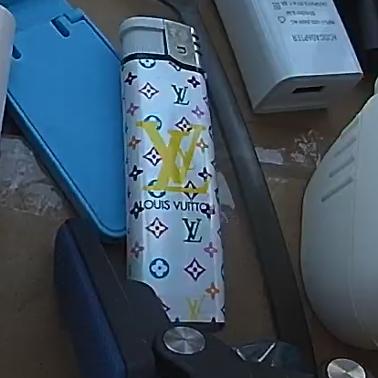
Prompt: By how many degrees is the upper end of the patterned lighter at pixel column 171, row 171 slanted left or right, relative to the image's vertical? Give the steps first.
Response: Ends: upper column 156, row 14; lower column 174, row 328
Result: left by 3°

